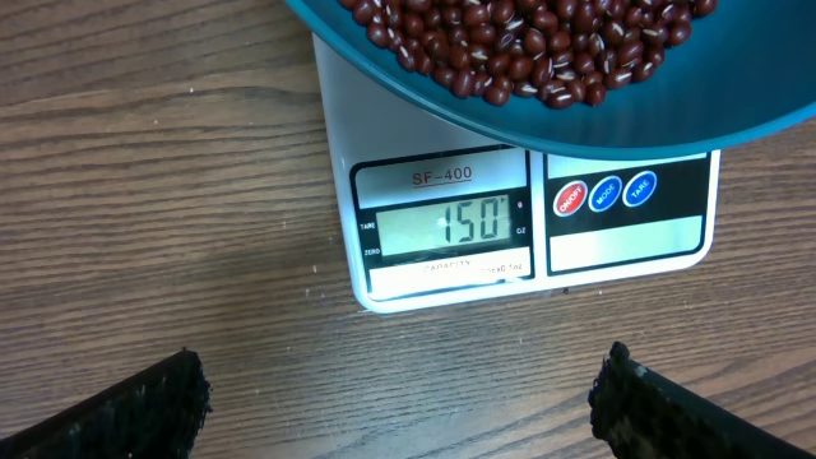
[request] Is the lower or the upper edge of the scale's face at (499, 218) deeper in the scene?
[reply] The lower edge
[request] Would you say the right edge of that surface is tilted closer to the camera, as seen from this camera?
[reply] No
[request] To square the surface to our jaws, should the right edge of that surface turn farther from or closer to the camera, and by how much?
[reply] Turn it closer to the camera by 4°
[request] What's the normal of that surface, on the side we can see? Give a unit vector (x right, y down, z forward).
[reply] [0.07, 0.24, -0.97]
